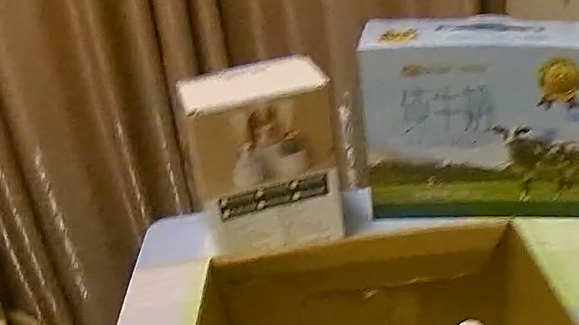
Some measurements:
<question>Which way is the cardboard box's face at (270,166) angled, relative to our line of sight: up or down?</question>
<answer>down</answer>
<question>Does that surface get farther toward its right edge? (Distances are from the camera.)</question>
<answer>yes</answer>
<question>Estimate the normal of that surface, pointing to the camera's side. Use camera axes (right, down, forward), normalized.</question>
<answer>x=0.23, y=0.33, z=-0.91</answer>
